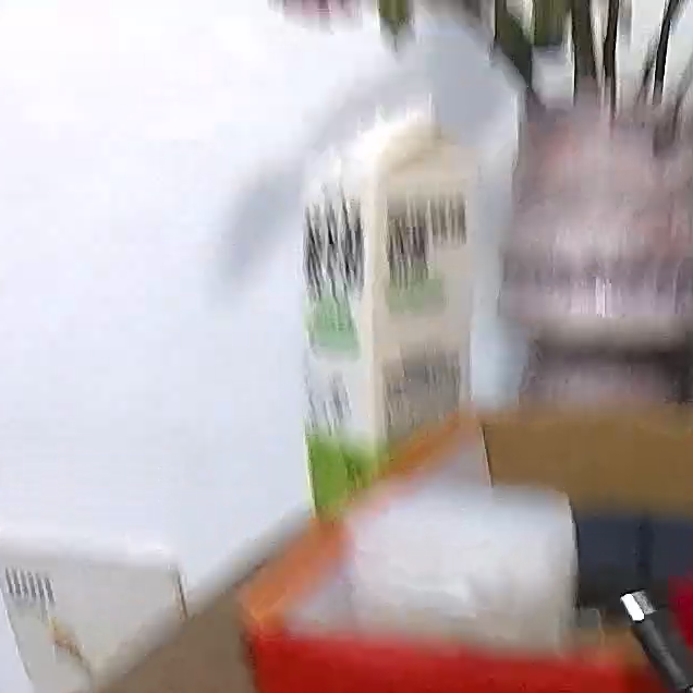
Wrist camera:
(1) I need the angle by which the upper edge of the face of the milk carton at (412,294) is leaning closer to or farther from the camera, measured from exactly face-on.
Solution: 4 degrees closer
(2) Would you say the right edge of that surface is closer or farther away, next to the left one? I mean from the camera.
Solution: Farther away
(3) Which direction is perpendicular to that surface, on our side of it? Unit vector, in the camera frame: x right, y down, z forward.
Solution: x=0.53, y=0.09, z=-0.85
